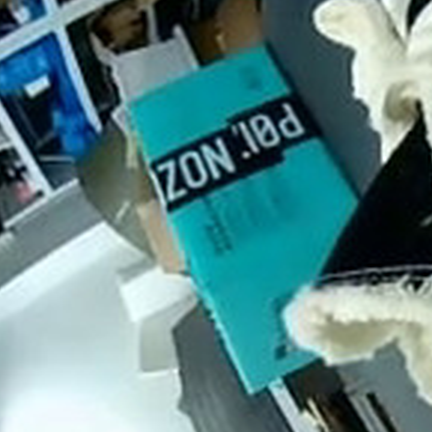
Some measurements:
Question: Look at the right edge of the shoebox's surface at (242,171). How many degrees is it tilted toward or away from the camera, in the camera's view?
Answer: Toward by 6 degrees.

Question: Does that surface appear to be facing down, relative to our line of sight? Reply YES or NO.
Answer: NO

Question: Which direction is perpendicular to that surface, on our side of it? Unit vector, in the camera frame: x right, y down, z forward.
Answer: x=-0.14, y=-0.51, z=-0.85

